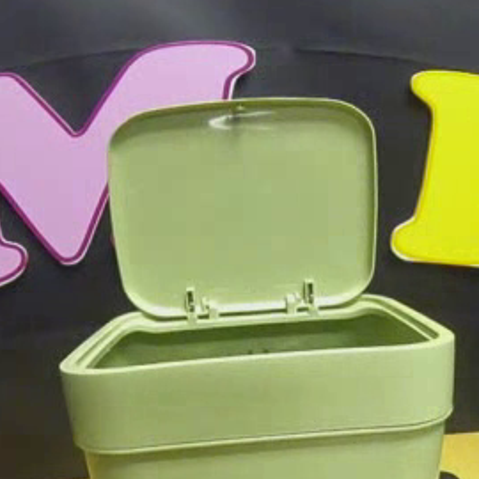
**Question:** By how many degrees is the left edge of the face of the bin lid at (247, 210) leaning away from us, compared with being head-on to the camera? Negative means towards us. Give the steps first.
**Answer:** Normal (right, down, forward): (0.04, 0.07, -1.00)
Result: -3

